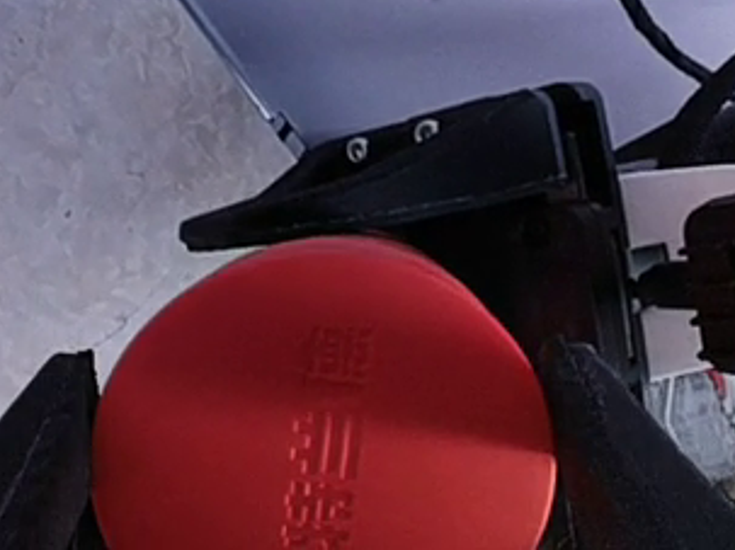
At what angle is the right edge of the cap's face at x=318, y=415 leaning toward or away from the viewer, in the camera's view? 0°.
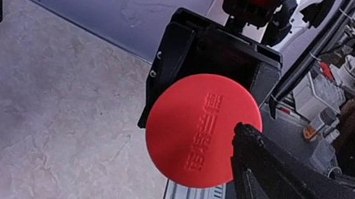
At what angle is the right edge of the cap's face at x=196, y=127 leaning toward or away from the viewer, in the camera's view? 4° away.
